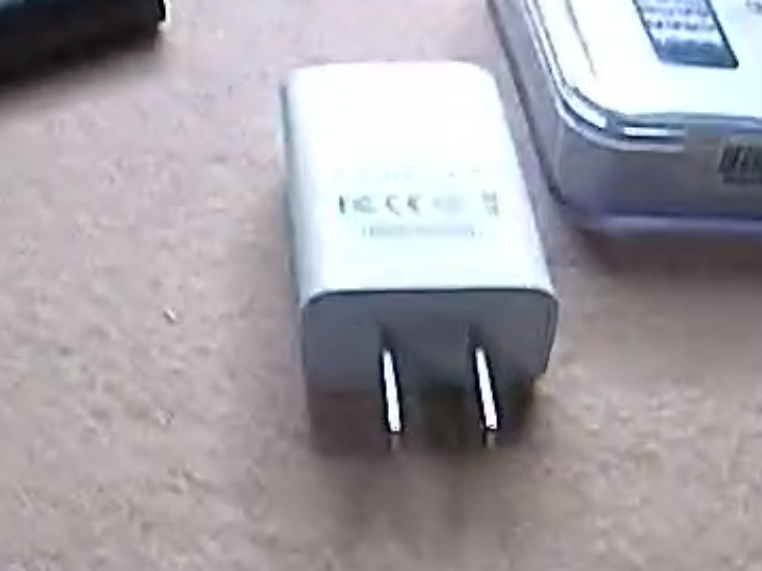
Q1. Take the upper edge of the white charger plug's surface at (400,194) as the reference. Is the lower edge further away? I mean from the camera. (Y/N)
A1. N

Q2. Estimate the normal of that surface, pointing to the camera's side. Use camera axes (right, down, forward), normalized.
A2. [0.03, -0.64, -0.76]

